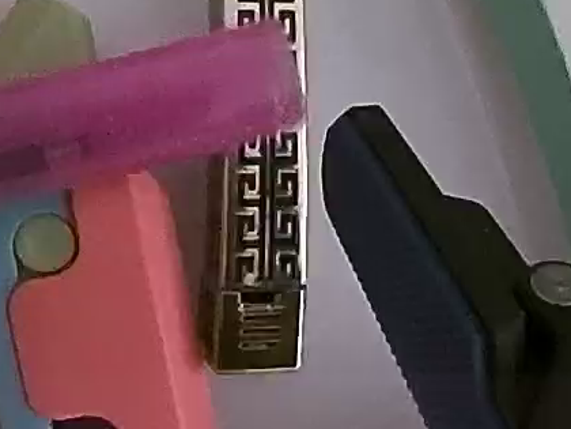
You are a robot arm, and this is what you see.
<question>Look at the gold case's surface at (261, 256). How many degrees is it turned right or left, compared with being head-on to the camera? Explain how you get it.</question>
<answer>Normal (right, down, forward): x=0.33, y=0.05, z=-0.94
Result: 18 deg right</answer>
